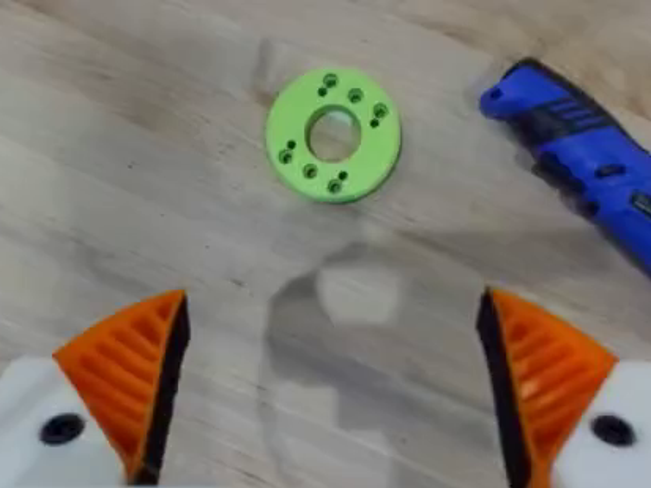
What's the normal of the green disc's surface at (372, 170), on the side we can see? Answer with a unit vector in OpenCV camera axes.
[-0.07, 0.00, -1.00]
